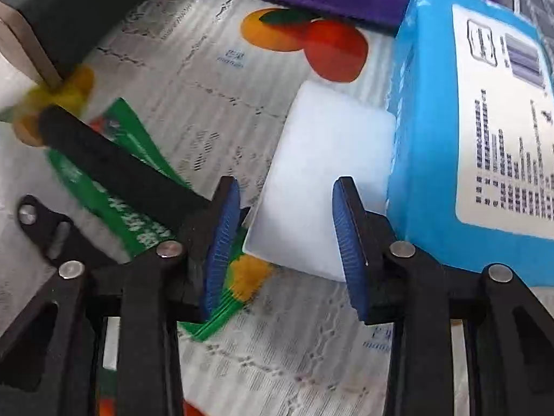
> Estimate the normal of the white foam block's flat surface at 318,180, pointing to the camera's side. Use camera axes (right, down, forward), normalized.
[0.09, -0.31, -0.95]
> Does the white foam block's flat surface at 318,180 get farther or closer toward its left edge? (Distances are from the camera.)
closer
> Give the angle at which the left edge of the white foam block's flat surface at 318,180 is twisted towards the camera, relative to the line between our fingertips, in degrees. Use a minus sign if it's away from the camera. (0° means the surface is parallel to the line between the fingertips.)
6
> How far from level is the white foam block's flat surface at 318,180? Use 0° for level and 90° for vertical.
3°
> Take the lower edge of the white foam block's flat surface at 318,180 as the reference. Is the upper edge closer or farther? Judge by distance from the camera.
farther
